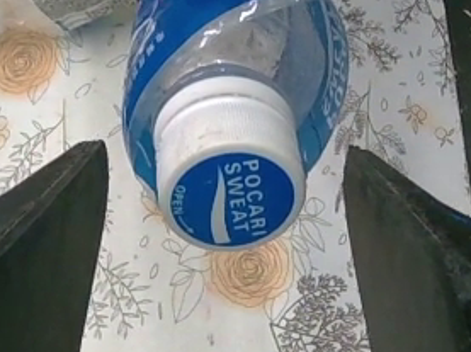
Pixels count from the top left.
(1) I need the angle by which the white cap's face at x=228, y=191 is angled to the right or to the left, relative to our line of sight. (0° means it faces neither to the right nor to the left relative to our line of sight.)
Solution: 7 degrees to the right
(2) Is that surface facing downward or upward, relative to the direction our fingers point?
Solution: upward
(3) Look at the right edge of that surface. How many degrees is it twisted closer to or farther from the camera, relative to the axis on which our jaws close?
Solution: 6 degrees farther from the camera
